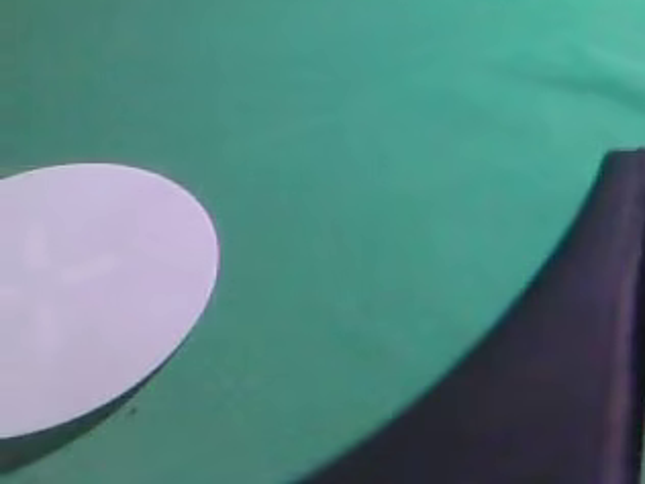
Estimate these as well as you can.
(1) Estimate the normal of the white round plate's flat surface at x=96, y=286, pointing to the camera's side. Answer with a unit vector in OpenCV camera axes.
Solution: (-0.13, -0.62, -0.77)
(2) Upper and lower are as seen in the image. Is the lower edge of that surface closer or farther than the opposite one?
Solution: closer
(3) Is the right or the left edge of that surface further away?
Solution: the left edge
